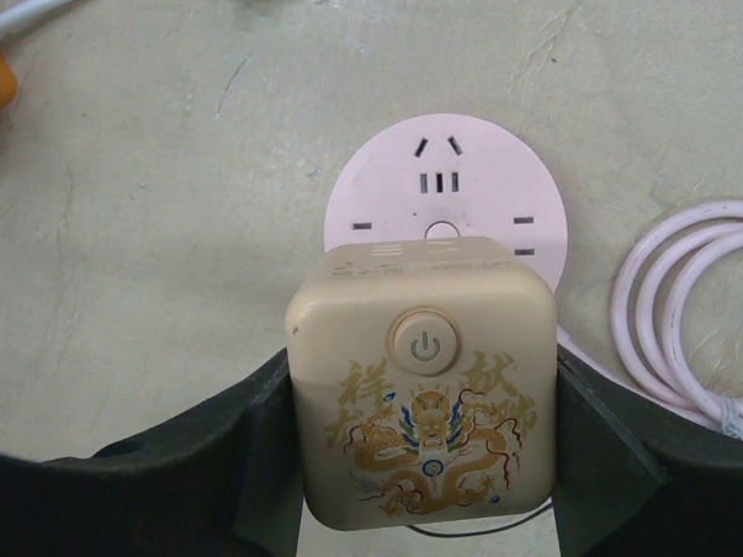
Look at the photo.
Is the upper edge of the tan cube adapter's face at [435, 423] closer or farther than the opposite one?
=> closer
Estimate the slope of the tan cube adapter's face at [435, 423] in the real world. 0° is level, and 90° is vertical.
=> 11 degrees
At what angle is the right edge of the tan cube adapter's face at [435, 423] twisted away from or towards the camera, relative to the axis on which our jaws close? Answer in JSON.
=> {"direction": "away", "degrees": 3}
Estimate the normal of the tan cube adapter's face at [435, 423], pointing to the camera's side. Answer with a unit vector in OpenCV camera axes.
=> x=-0.07, y=0.17, z=-0.98
